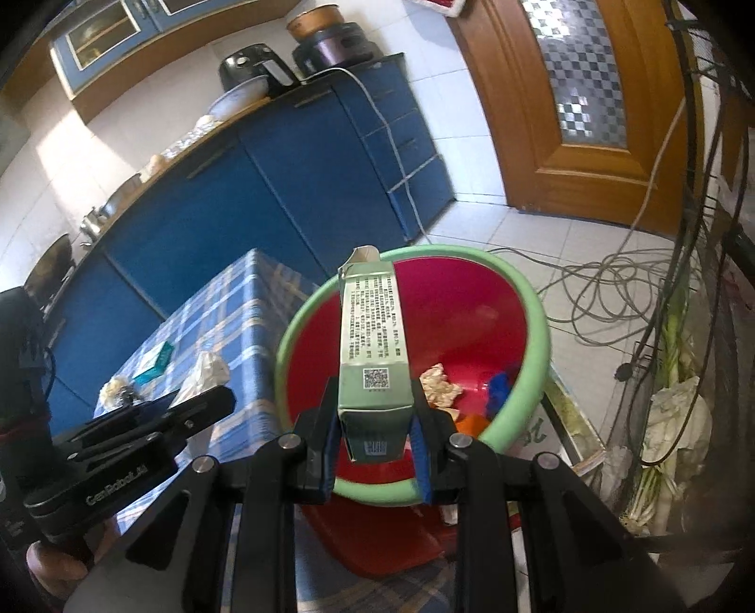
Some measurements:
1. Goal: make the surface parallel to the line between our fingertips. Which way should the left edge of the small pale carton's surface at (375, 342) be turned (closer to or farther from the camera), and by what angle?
Turn it closer to the camera by 1 degree
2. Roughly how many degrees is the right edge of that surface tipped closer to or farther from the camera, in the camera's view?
0 degrees
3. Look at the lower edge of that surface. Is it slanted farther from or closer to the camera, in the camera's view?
Closer
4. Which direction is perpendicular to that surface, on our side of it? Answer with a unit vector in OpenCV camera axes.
x=0.00, y=-0.72, z=-0.69
